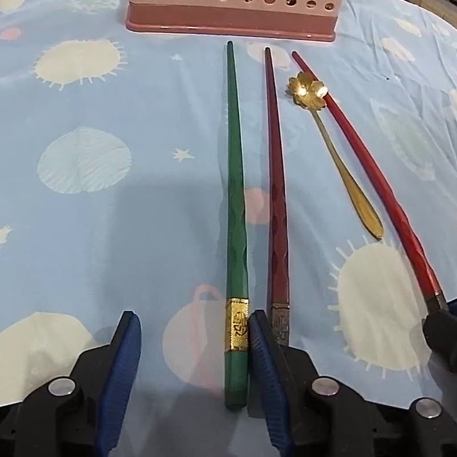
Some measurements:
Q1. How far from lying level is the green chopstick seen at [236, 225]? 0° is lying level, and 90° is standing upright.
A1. 1 degree

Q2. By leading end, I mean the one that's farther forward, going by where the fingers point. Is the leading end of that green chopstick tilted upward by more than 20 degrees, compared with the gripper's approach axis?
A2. yes

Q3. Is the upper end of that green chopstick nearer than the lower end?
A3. no

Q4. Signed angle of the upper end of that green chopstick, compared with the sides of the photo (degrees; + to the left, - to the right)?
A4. 1

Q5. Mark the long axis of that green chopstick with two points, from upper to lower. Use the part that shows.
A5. [229, 41] and [235, 409]

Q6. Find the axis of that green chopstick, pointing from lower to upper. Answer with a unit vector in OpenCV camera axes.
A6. [0.00, -0.82, 0.57]

